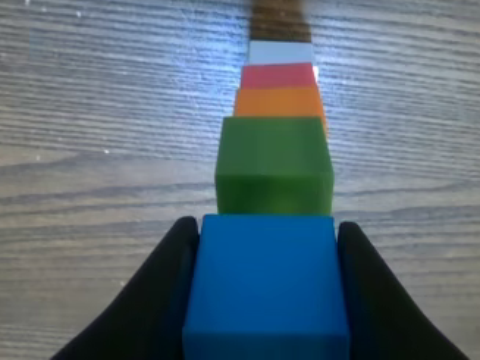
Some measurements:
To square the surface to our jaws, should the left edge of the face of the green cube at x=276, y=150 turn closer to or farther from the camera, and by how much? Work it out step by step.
Normal (right, down, forward): (-0.09, -0.69, -0.72)
Line between the fingertips: (0.99, 0.01, -0.13)
Result: 0 degrees.

